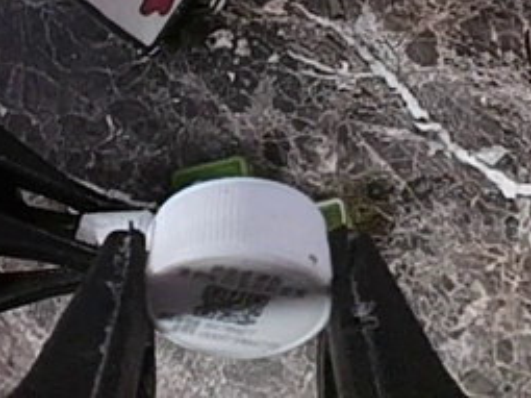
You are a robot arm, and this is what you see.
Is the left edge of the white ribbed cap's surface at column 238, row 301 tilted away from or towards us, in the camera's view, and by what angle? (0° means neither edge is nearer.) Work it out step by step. Normal (right, down, forward): x=0.05, y=0.68, z=-0.73
Result: 1° towards
